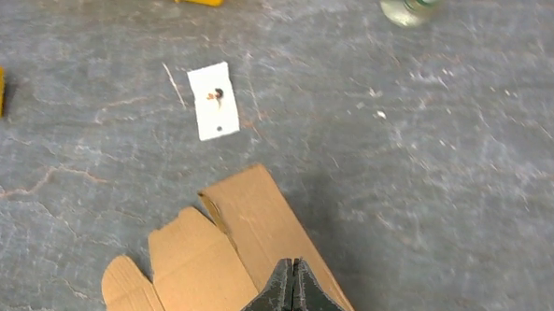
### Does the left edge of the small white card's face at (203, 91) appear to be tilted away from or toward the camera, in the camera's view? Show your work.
Normal (right, down, forward): x=-0.10, y=-0.23, z=-0.97
Result: away

